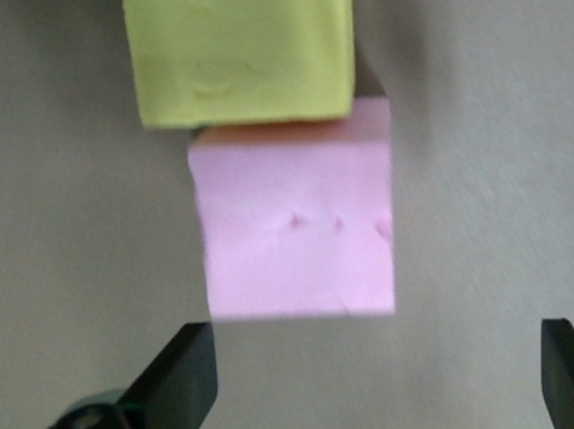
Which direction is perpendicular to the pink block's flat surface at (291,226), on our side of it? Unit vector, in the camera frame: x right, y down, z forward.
x=-0.13, y=0.41, z=-0.90
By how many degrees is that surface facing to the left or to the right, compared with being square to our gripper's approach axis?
to the right by 4 deg
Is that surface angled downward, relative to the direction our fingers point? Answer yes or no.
yes
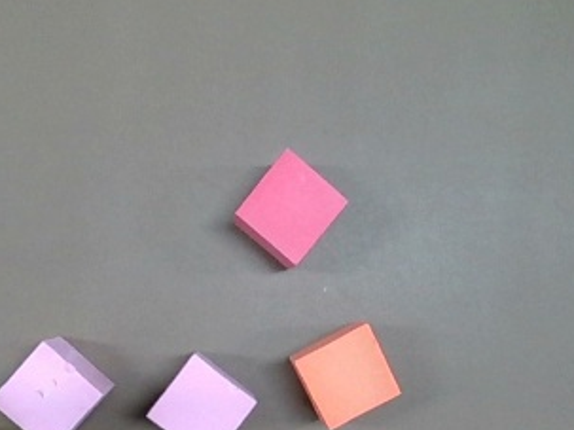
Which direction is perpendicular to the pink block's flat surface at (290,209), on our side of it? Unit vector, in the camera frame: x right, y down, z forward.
x=0.06, y=-0.13, z=-0.99
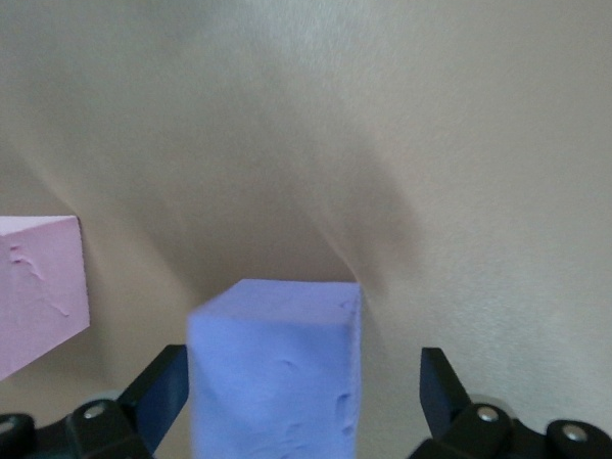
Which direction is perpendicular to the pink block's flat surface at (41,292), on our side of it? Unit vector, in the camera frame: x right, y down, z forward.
x=0.99, y=0.00, z=-0.17
